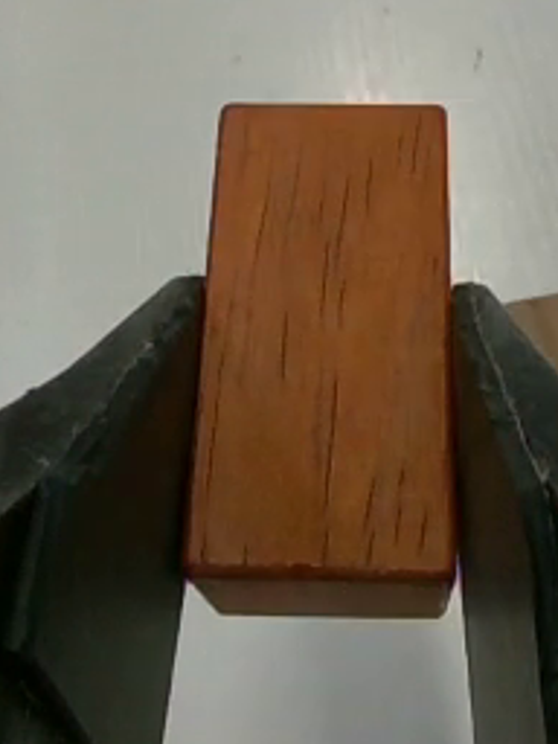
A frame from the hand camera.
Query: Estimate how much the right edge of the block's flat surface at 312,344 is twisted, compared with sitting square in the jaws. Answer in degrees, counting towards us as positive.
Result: -1
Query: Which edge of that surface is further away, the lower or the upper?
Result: upper
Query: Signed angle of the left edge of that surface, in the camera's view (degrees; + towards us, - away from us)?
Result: -2
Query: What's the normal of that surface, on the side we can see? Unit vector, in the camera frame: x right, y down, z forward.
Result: x=-0.06, y=-0.38, z=-0.92
